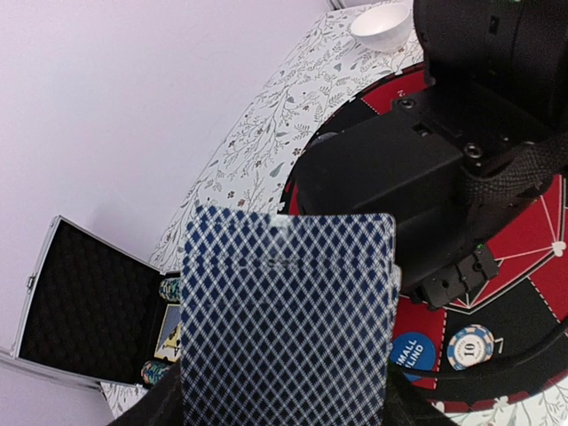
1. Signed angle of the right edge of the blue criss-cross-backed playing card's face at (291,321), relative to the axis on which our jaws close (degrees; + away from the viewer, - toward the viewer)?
-2
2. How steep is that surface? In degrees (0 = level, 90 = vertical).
38°
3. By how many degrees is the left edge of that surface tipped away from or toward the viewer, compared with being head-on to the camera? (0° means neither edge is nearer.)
1° away
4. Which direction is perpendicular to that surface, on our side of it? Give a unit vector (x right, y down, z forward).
x=-0.04, y=-0.16, z=-0.99
